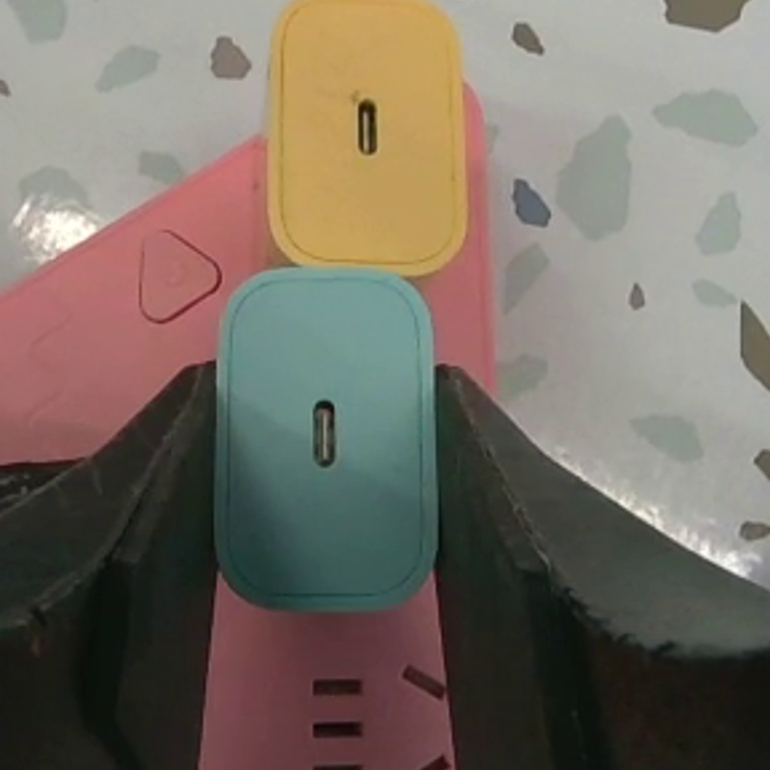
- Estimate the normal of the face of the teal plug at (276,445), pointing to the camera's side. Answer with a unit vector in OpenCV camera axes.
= [0.04, -0.12, -0.99]
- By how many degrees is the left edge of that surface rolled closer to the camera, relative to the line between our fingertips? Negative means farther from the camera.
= 0
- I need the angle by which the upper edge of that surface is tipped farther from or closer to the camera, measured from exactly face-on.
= farther by 4 degrees
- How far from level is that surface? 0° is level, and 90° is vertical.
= 5 degrees
